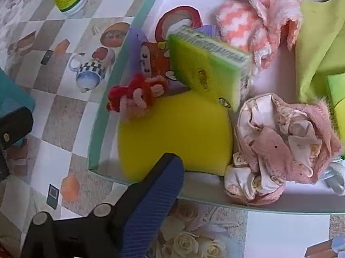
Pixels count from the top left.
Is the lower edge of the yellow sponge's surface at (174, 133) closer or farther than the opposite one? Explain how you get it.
Normal (right, down, forward): (-0.35, -0.28, -0.89)
Result: Closer
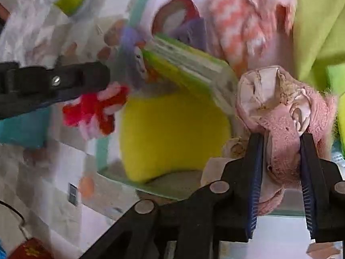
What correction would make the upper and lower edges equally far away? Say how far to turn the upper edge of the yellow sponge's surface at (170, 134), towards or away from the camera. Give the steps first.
Normal (right, down, forward): (-0.49, -0.17, -0.86)
Result: Turn it 10 deg towards the camera
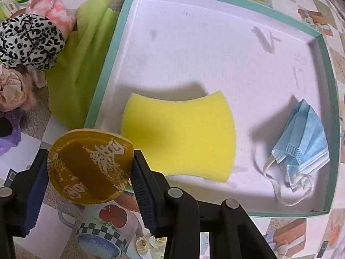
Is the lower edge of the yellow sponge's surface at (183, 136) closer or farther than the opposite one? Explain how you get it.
Normal (right, down, forward): (0.12, -0.20, -0.97)
Result: Closer
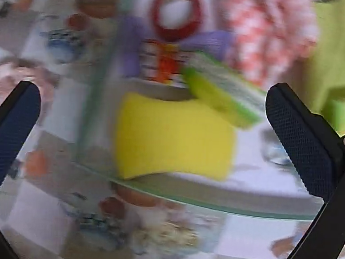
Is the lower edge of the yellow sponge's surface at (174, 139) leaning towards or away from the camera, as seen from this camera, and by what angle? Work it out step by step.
Normal (right, down, forward): (-0.08, -0.08, -0.99)
Result: 2 deg towards
